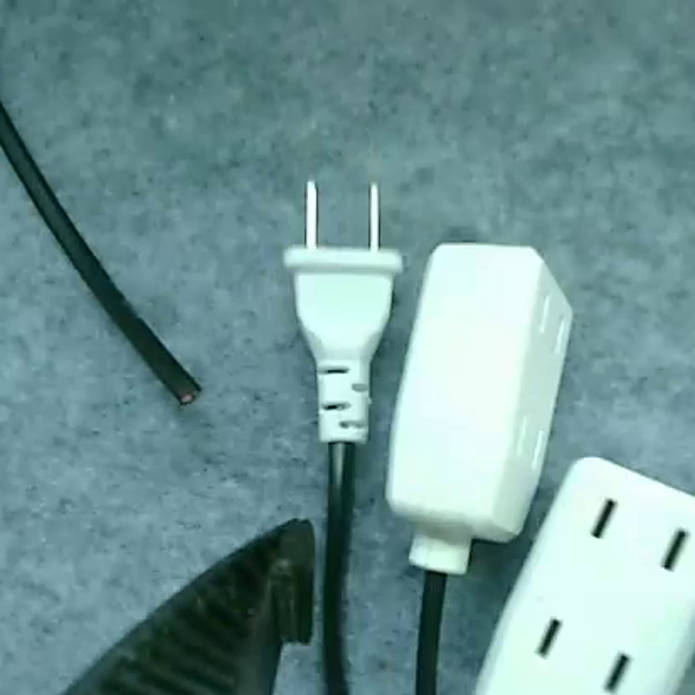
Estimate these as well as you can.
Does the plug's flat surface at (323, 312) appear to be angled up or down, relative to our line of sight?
up

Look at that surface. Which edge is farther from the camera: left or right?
the left edge

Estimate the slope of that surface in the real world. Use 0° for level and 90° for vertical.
12°

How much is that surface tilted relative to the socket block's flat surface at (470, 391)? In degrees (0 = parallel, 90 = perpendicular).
13°

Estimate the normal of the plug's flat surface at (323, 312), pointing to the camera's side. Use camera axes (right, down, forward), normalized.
x=-0.15, y=-0.13, z=-0.98

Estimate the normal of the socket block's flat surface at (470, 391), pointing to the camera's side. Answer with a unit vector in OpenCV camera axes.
x=-0.35, y=-0.21, z=-0.91

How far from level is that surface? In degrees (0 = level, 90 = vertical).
1°

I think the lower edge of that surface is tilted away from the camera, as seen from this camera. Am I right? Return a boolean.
false

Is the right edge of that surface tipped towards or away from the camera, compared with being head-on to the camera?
towards the camera

